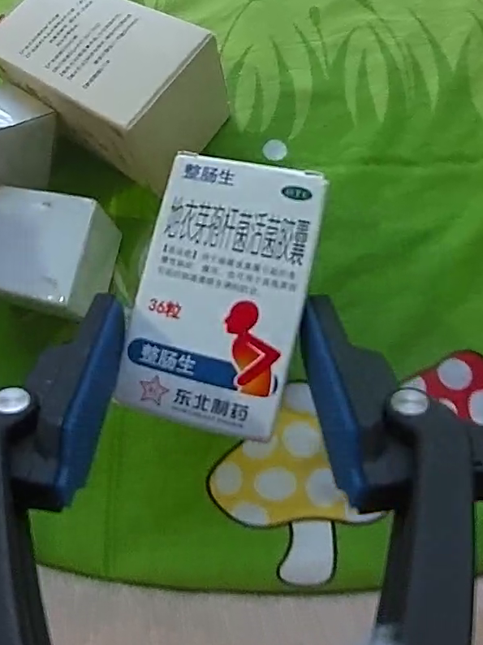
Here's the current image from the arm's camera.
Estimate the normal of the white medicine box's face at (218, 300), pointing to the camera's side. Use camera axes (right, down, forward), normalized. (-0.12, -0.07, -0.99)
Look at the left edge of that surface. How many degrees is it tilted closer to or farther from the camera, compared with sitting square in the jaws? farther from the camera by 10°
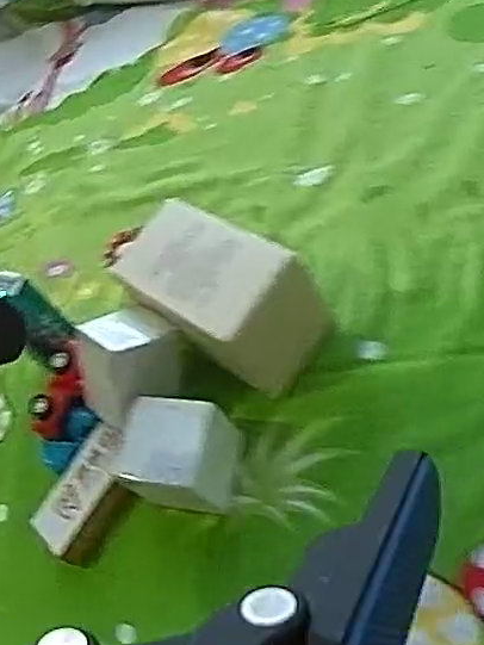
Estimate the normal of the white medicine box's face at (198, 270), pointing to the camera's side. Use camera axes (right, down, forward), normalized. (-0.47, -0.52, -0.72)
